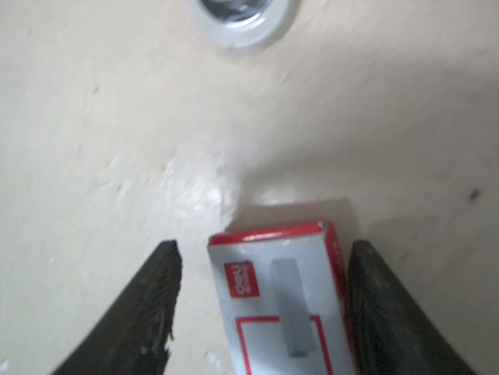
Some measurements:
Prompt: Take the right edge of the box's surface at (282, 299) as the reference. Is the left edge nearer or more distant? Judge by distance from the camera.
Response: More distant

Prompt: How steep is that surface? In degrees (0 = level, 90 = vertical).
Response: 1 deg

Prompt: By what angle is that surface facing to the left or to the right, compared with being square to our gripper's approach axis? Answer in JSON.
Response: {"direction": "left", "degrees": 23}

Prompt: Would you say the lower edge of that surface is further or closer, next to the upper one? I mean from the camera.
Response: Further

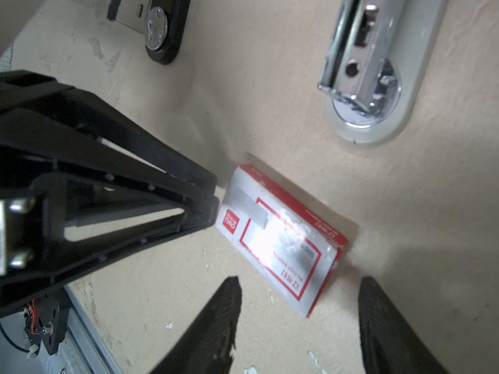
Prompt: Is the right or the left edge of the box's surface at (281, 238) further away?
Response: The left edge

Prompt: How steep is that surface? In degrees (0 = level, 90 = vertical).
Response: 0 deg

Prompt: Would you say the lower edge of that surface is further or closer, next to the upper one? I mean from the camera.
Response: Further

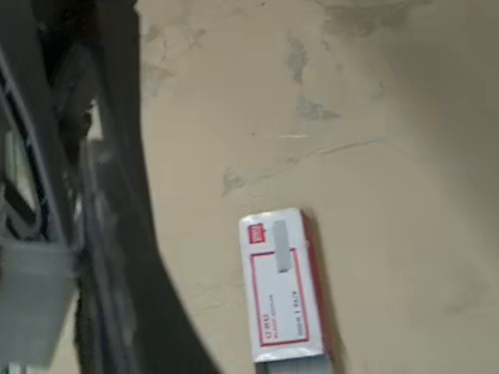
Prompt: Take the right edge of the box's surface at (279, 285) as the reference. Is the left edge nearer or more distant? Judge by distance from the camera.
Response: More distant

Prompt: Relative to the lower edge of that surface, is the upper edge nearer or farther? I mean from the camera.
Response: Farther

